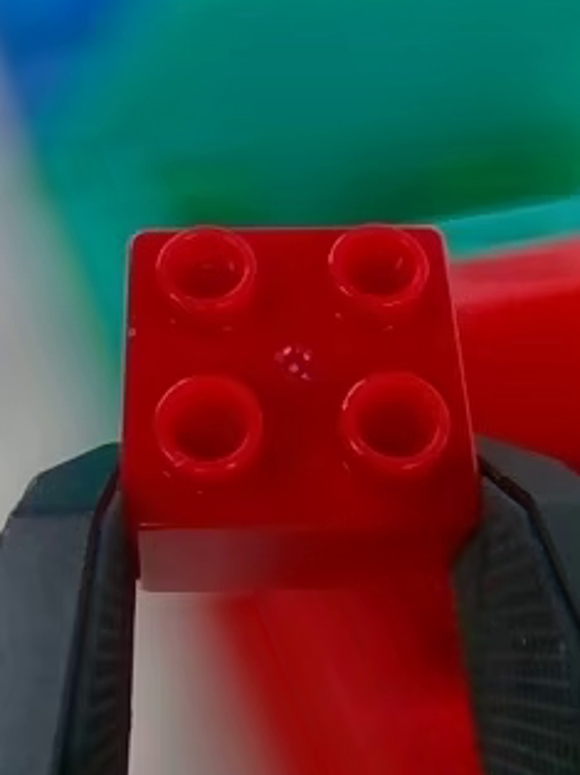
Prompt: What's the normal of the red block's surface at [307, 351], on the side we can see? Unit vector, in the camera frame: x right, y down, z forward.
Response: [0.05, -0.40, -0.91]

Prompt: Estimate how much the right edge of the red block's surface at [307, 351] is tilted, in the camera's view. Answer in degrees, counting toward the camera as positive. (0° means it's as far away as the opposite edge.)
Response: -4

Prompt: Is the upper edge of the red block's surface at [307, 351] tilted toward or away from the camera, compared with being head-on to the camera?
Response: away from the camera

